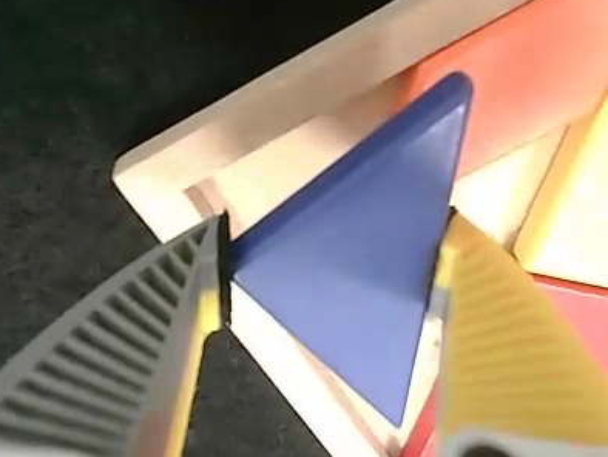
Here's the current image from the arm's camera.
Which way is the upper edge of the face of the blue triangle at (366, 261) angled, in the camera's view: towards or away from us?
Towards us.

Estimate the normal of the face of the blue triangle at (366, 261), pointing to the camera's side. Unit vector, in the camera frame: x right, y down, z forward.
[0.05, 0.58, -0.81]

